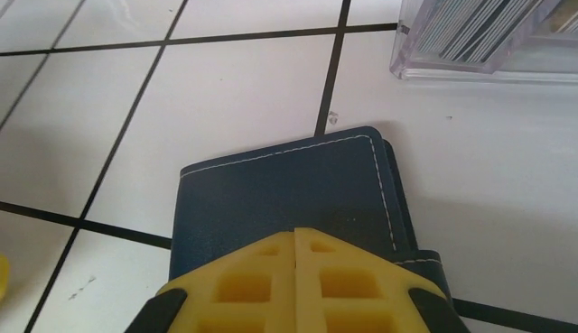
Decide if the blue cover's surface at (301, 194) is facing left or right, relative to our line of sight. left
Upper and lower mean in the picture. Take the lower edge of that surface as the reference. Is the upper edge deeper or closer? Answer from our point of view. deeper
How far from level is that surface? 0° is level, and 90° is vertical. 2 deg
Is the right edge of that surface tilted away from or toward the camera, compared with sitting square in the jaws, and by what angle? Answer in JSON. {"direction": "toward", "degrees": 20}
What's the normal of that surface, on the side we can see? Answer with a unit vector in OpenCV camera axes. [-0.37, -0.38, -0.85]
